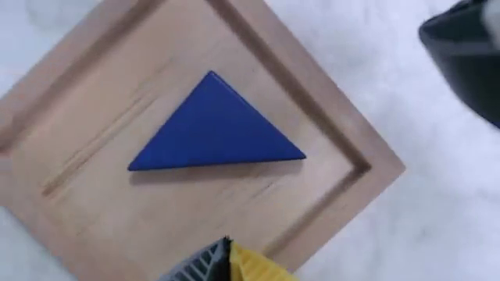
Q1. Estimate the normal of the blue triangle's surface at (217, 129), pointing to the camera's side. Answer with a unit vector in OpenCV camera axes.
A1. (0.02, -0.10, -0.99)

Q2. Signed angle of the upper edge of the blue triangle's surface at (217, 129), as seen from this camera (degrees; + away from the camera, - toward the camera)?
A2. 8

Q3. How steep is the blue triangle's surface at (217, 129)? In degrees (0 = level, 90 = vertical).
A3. 2 degrees

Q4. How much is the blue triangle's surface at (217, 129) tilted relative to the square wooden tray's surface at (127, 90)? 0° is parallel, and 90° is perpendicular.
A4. 1 degree

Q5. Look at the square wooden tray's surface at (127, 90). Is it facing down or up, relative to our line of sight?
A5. up

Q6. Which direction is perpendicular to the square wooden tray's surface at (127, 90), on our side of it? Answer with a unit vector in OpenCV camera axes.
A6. (0.01, -0.08, -1.00)

